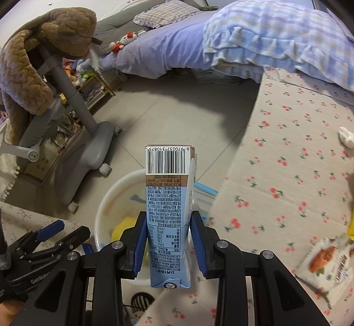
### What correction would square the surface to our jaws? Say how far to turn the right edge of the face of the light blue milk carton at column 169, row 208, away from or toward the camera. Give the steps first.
Normal (right, down, forward): [-0.04, -0.05, -1.00]
Line between the fingertips: [1.00, 0.01, 0.05]
Result: Turn it away from the camera by 5°.

